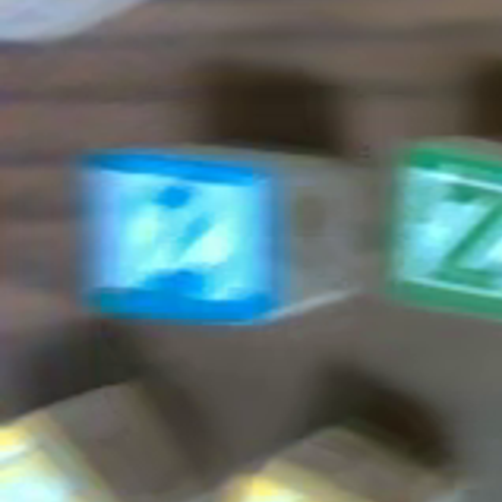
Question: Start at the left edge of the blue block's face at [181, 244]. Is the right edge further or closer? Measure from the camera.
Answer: closer

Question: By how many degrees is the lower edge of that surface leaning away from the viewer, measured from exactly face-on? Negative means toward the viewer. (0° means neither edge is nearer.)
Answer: 9

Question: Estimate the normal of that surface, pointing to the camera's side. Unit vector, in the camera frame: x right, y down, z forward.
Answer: [-0.54, 0.14, -0.83]

